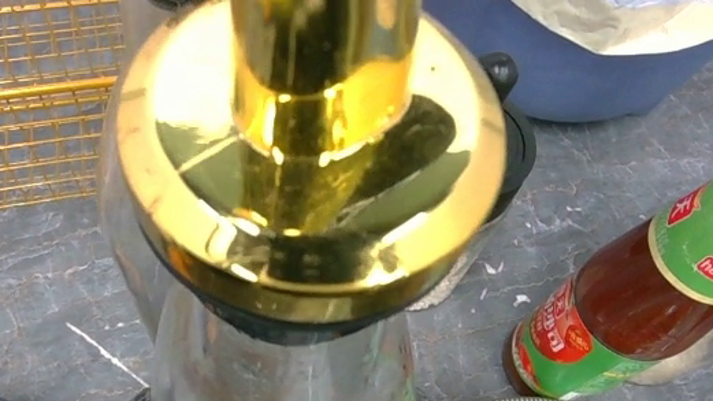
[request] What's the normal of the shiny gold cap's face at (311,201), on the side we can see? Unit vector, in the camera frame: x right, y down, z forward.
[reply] (0.09, -0.37, -0.92)
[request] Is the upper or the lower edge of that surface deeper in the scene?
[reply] Upper.
